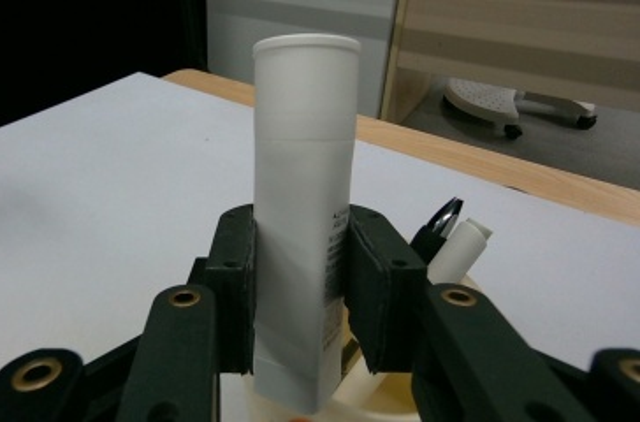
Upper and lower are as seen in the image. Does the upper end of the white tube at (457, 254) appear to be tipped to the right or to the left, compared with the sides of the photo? Right.
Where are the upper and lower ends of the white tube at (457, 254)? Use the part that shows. (481, 224) and (433, 283)
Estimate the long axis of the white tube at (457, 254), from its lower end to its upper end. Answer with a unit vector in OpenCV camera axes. [0.56, -0.82, -0.14]
